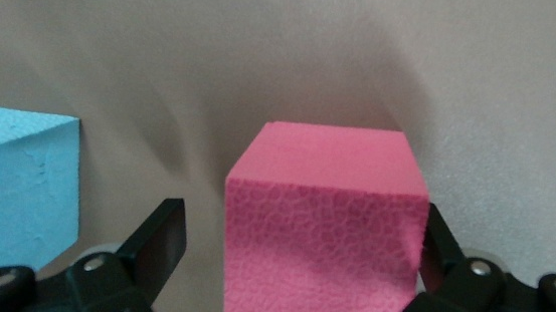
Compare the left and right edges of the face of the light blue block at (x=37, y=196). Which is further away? The right edge
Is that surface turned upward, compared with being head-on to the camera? Nope
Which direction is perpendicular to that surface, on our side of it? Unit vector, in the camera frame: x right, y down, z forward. [0.98, 0.14, -0.16]
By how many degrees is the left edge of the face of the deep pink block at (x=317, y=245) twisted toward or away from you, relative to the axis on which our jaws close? 3 degrees away from me
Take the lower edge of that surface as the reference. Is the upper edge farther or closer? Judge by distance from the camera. Closer
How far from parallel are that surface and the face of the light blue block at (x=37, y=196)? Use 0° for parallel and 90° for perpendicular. 88 degrees
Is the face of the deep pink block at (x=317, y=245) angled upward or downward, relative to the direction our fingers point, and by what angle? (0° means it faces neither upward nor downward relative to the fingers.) 4 degrees downward
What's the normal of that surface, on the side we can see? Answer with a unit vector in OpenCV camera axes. [-0.16, 0.35, -0.92]
